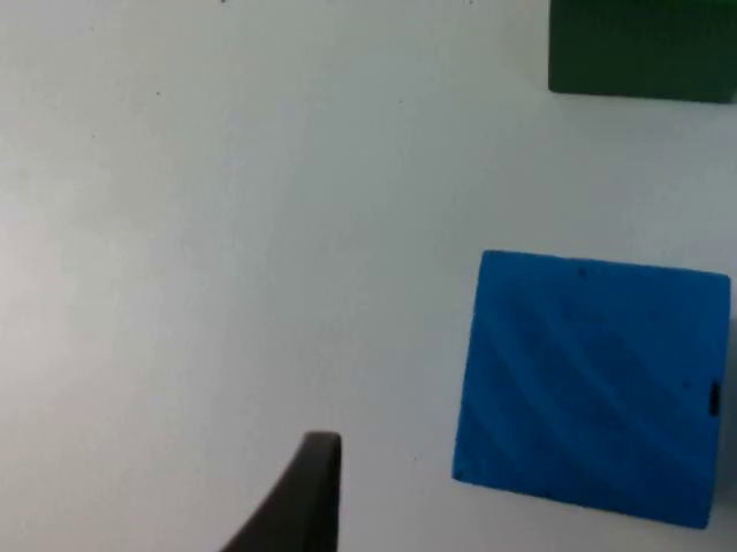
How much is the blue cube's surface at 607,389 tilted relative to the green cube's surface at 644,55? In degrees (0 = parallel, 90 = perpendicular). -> 86°
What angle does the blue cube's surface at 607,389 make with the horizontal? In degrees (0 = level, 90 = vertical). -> 1°
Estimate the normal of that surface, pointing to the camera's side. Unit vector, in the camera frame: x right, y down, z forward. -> (-0.25, -0.23, -0.94)
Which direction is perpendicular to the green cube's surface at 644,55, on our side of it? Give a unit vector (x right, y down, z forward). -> (-0.23, 0.94, -0.25)
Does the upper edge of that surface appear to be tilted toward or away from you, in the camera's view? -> toward
